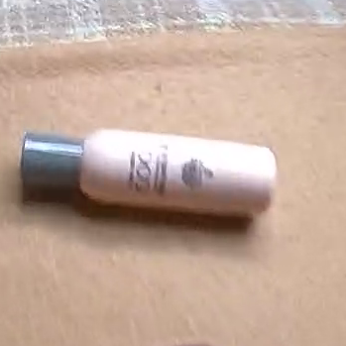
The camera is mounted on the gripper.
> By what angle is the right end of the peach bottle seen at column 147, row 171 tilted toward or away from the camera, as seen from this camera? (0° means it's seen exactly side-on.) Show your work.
Ends: right column 275, row 184; left column 20, row 160
Axis, left to right (right, down, forward): x=0.99, y=0.10, z=0.09
Result: Away from the camera by 3 degrees.
